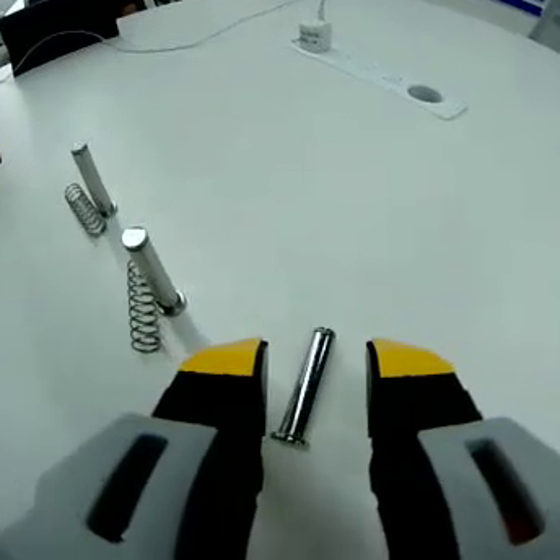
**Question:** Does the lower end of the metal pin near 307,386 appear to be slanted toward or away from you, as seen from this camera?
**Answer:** toward

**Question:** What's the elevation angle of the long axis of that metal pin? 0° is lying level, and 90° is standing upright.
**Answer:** 3°

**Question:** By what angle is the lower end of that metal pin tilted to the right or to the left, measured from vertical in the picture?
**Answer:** 18° left

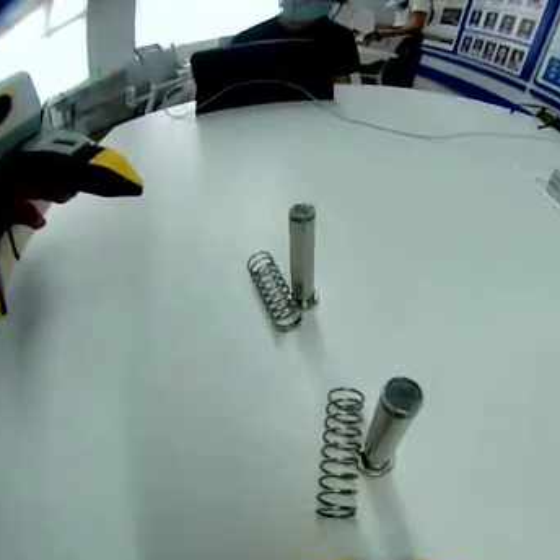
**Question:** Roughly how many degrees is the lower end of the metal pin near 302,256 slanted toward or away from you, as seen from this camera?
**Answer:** 42° away

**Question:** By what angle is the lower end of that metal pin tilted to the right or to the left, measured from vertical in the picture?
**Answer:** 1° right

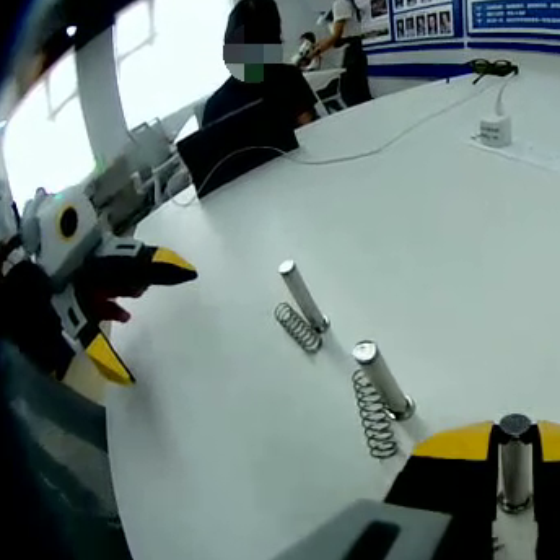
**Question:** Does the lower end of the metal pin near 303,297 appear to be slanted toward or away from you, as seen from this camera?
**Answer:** away

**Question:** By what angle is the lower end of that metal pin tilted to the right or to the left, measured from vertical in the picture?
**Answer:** 30° right

